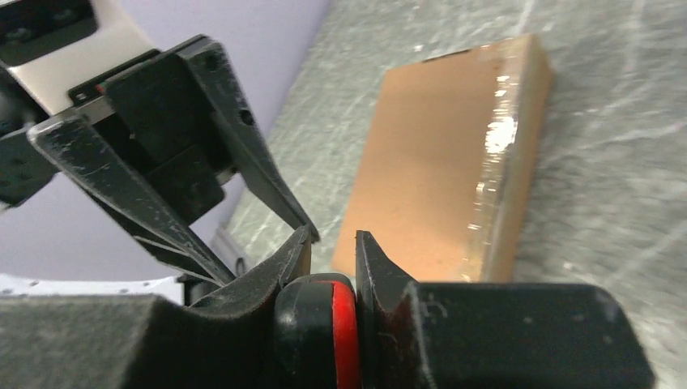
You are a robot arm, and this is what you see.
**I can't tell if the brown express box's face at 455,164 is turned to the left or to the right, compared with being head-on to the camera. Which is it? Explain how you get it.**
Normal (right, down, forward): (-0.71, -0.30, -0.64)
Result: left

